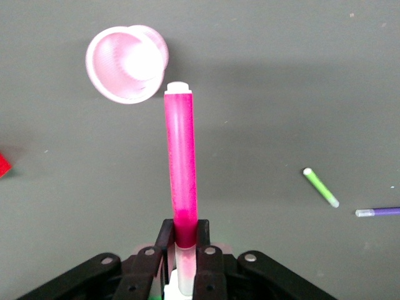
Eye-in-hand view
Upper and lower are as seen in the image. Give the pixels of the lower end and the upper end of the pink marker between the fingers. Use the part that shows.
<189, 295> and <178, 82>

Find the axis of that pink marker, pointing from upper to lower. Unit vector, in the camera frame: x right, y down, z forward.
(0.03, 0.98, 0.20)

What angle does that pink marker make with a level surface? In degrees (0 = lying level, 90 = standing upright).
19°.

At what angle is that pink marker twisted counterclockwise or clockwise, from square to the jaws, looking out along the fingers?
Counterclockwise by 1°.

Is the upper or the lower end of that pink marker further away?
Lower.

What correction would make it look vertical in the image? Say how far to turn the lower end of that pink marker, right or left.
Turn it left by 3°.

